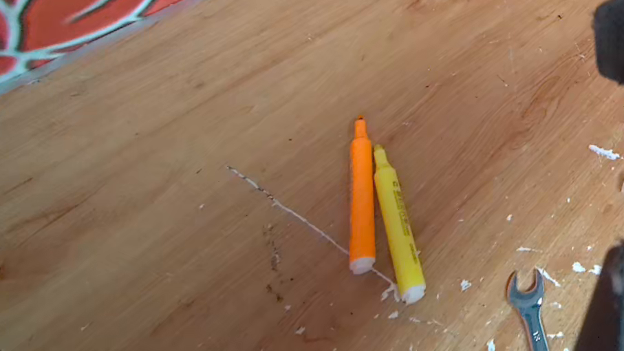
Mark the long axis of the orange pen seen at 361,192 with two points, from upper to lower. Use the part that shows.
360,116 and 363,273
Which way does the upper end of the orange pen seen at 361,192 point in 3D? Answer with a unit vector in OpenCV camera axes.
(-0.03, -0.86, 0.52)
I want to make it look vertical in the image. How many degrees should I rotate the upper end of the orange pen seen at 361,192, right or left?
turn it 1° right
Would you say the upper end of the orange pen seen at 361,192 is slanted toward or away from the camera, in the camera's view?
away
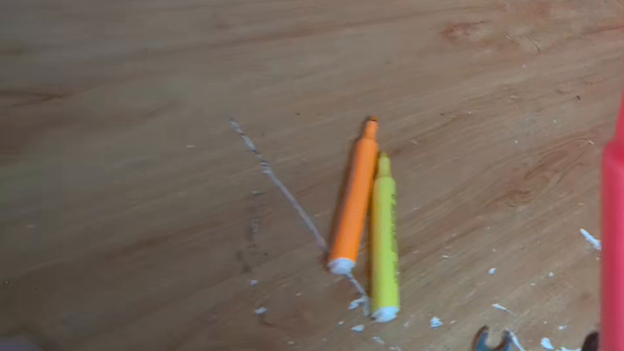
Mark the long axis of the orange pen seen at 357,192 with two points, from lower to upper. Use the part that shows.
339,274 and 373,116
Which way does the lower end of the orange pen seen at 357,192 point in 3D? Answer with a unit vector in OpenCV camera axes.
(-0.18, 0.83, -0.52)
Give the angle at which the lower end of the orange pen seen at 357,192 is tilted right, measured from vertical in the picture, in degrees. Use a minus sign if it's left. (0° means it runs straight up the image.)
-12
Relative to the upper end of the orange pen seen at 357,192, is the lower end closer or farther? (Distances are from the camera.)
closer
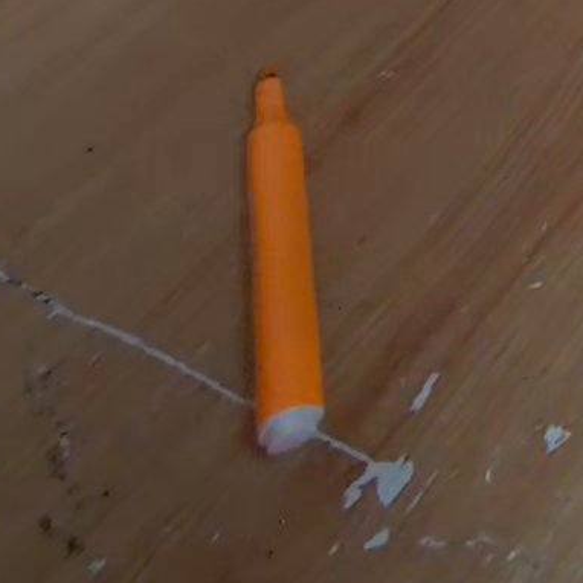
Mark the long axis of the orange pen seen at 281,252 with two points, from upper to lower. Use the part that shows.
269,70 and 293,450
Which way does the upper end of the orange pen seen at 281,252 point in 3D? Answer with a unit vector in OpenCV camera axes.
(-0.17, -0.85, 0.49)
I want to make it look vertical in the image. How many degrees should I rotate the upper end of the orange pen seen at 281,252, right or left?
turn it 4° right
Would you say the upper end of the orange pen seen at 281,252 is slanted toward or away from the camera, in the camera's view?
away
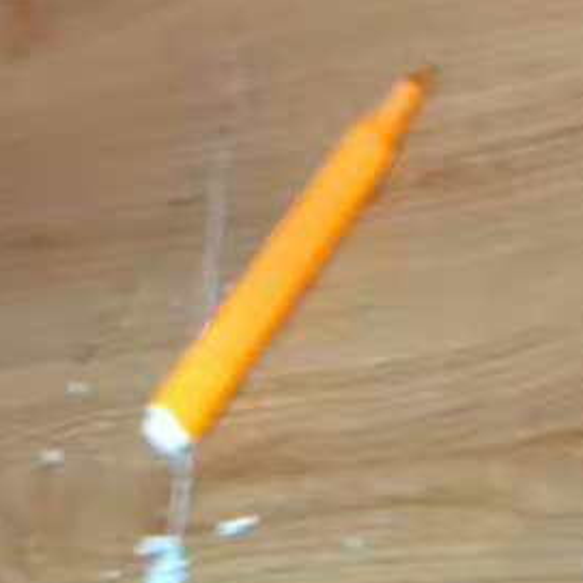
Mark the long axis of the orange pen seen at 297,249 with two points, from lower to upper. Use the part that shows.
156,448 and 425,70
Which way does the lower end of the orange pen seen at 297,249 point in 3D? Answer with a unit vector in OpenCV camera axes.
(-0.62, 0.76, -0.19)
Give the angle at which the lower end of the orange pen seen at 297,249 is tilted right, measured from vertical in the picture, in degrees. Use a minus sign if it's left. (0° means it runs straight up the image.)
-35
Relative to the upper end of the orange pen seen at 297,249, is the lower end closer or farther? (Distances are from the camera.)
closer
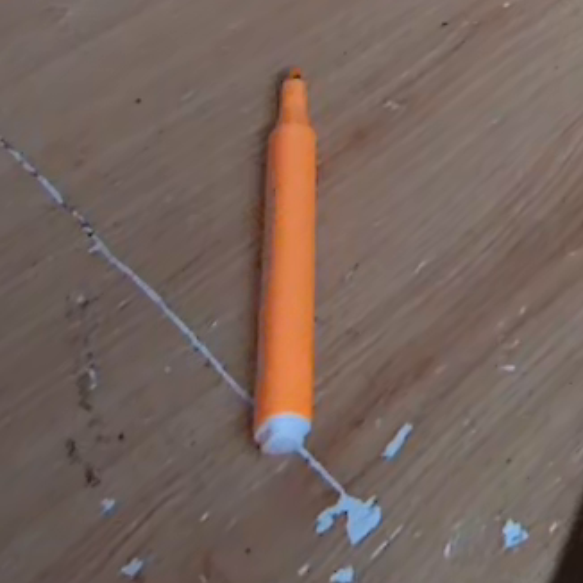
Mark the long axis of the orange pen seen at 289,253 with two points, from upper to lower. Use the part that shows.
295,70 and 282,454
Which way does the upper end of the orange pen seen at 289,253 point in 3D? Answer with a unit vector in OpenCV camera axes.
(-0.03, -0.88, 0.48)
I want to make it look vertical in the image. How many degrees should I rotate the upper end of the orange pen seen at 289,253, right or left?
turn it 2° left
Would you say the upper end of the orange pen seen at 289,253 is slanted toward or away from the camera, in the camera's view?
away
